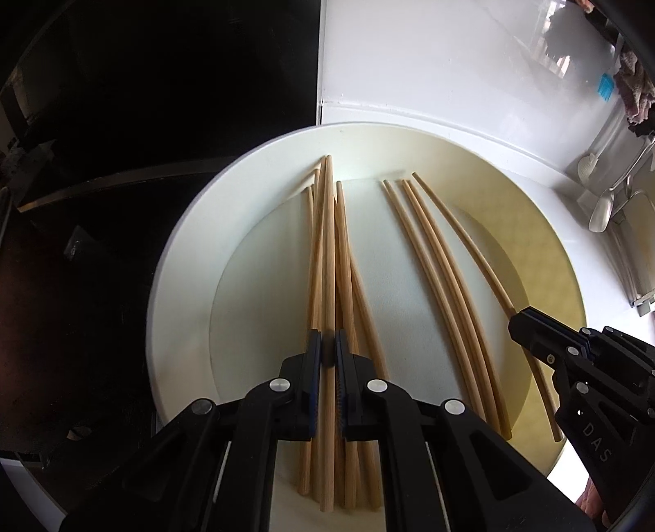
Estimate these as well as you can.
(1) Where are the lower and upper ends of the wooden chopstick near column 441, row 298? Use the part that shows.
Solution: column 481, row 421 and column 384, row 180
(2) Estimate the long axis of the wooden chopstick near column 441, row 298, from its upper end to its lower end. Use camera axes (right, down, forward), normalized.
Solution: (0.26, 0.86, -0.43)
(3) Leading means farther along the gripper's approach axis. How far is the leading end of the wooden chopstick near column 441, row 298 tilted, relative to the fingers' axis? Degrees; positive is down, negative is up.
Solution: -49
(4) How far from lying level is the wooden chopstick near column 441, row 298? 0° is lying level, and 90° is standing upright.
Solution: 1 degree
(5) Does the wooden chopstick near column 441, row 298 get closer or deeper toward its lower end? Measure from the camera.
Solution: Closer
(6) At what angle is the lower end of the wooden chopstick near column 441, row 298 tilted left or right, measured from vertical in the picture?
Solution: Right by 22 degrees
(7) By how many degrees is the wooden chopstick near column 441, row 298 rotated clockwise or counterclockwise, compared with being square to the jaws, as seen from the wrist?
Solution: Counterclockwise by 19 degrees
